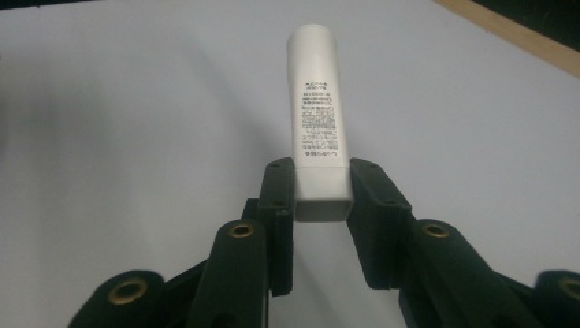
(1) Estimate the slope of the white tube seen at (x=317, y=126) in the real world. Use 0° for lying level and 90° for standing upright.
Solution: 8 degrees
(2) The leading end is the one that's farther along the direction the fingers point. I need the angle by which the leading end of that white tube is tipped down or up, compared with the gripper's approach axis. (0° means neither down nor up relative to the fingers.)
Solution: 41 degrees up
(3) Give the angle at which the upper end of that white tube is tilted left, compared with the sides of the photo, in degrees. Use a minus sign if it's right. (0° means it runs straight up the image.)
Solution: 5
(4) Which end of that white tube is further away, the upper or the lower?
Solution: Upper
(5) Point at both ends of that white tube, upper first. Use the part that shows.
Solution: (x=309, y=24) and (x=325, y=221)
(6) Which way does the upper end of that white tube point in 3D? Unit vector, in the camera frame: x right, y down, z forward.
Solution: [-0.02, -0.85, 0.52]
